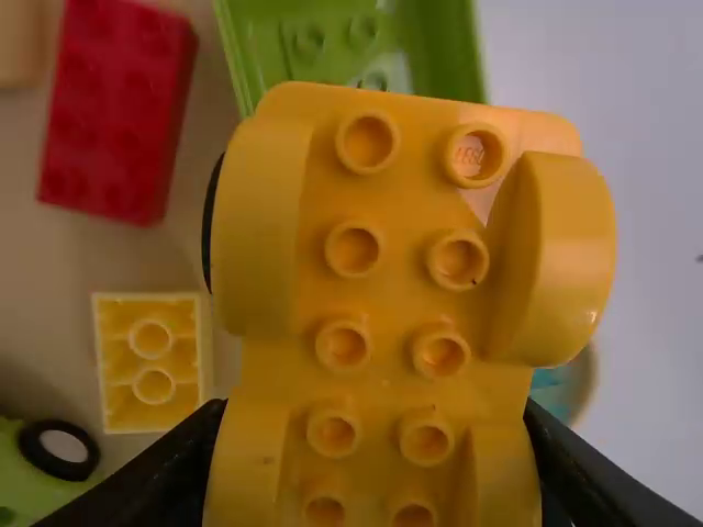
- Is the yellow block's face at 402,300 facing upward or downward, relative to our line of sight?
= down
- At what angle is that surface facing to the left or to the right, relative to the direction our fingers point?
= 1 degree right
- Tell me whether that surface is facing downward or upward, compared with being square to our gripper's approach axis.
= up
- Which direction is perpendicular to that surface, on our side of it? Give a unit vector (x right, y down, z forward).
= (-0.01, 0.19, -0.98)
